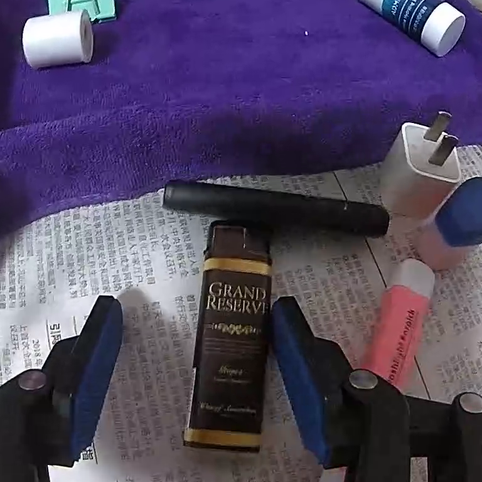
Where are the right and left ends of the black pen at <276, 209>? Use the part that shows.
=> <389, 224> and <162, 195>
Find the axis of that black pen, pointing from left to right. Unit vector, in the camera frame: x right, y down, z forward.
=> x=0.99, y=0.13, z=0.02
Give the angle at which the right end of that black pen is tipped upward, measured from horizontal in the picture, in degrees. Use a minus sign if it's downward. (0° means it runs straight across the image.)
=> -7
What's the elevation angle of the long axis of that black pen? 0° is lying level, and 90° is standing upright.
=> 2 degrees.
